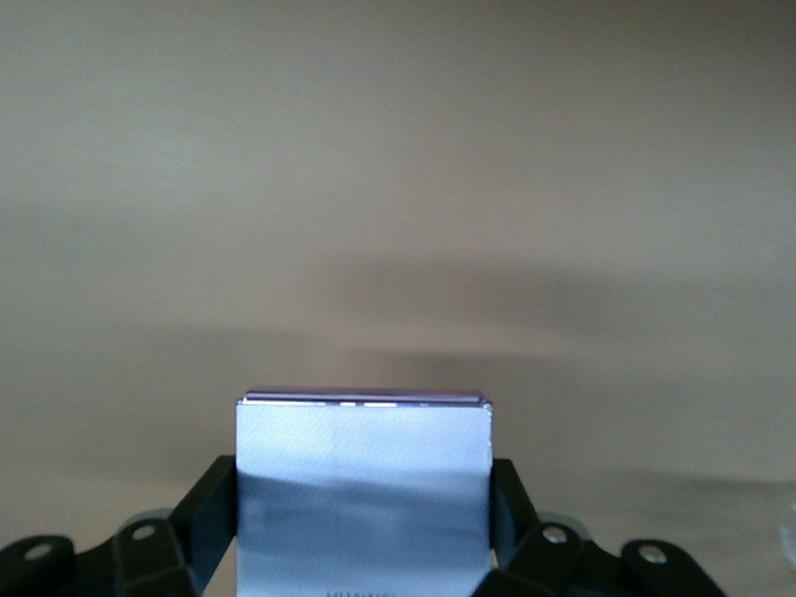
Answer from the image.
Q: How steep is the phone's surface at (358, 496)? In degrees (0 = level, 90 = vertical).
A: 11 deg
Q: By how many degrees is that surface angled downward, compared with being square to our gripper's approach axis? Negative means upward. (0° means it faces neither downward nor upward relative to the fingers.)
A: -9
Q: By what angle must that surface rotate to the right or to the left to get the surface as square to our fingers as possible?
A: turn it 1 deg right
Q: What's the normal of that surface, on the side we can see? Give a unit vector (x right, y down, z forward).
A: (-0.01, -0.04, -1.00)
